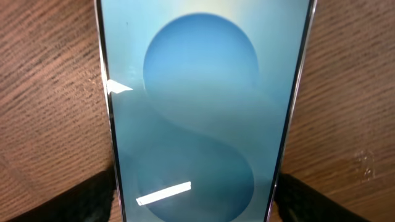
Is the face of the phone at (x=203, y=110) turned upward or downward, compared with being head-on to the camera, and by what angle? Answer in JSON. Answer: {"direction": "down", "degrees": 20}
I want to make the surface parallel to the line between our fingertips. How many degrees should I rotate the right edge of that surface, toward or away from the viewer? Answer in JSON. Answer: {"turn": "none", "degrees": 0}
